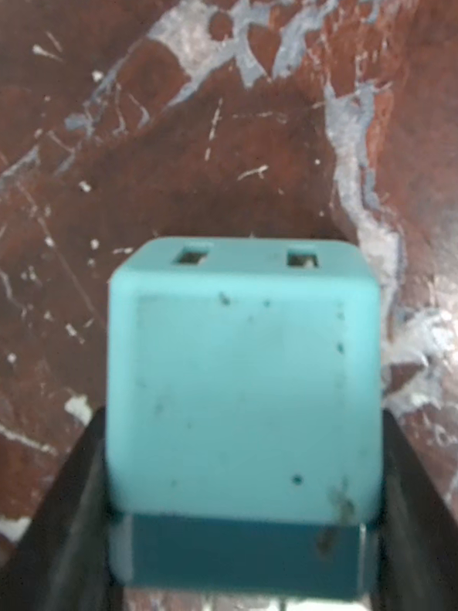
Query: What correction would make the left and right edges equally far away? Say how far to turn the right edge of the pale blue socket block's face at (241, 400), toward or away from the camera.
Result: turn it 5° away from the camera
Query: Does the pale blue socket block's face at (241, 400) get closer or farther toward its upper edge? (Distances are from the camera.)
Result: closer
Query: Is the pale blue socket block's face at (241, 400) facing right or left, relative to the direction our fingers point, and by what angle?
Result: 5° left
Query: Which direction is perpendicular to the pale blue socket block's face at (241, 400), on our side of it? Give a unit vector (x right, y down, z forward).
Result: [-0.11, 0.25, -0.96]
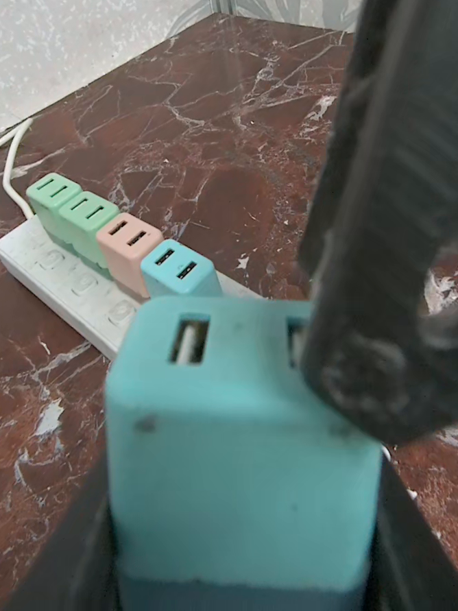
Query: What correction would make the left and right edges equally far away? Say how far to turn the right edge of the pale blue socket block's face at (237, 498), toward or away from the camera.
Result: turn it 7° away from the camera
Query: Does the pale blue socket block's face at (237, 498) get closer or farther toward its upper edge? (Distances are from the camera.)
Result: closer
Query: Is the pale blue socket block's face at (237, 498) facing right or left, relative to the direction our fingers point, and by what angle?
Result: 4° left
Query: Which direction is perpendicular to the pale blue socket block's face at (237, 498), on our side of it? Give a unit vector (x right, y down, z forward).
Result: [-0.11, 0.49, -0.86]
